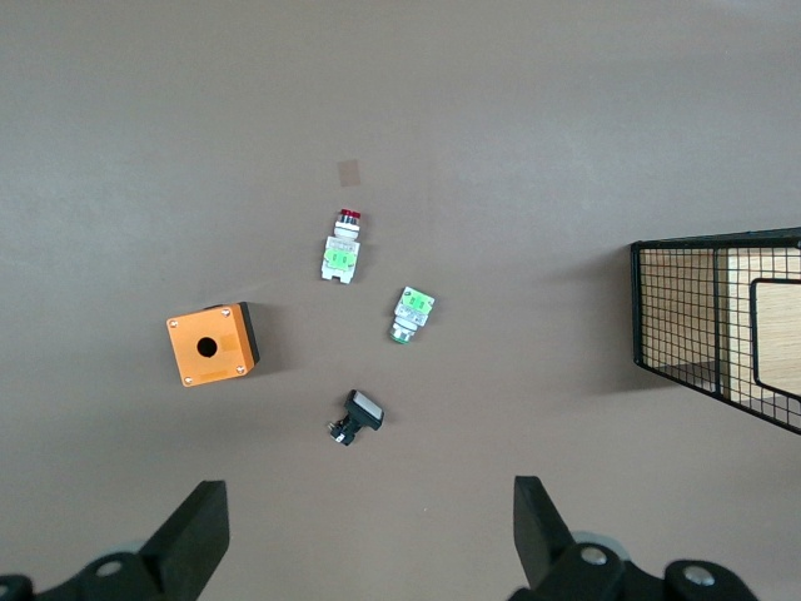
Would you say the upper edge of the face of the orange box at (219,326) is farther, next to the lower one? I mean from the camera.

No

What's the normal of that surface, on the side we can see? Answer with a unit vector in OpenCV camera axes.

x=0.03, y=0.09, z=-1.00

